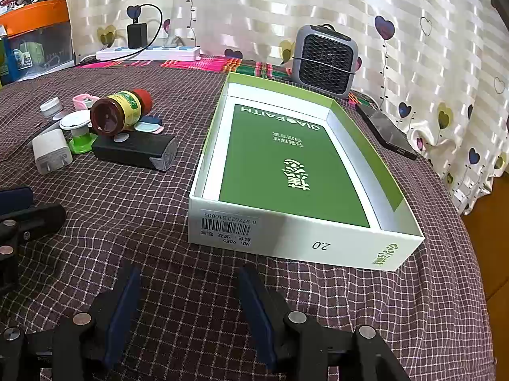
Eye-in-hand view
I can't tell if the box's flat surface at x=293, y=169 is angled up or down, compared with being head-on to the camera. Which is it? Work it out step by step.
Normal (right, down, forward): [0.23, -0.74, -0.63]
Result: up
